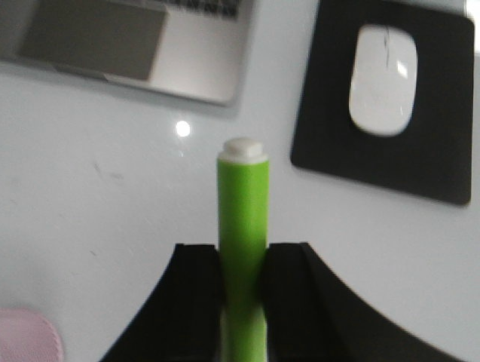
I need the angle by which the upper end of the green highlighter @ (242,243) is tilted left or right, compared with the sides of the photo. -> 0 deg
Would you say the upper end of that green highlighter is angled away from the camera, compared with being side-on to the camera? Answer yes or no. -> no
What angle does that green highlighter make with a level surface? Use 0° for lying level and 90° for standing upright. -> 38 deg
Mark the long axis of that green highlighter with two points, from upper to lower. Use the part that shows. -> (242,138) and (242,361)
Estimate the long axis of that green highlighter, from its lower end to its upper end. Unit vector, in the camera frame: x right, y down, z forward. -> x=0.00, y=-0.94, z=-0.34
